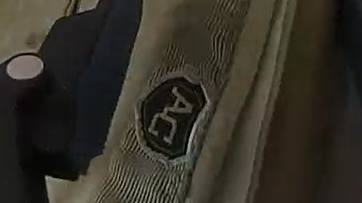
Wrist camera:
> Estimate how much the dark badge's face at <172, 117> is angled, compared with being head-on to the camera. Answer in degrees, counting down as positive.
-4
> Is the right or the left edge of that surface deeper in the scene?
Left
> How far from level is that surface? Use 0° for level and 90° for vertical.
22 degrees
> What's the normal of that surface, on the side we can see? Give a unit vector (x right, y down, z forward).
(-0.42, -0.09, -0.90)
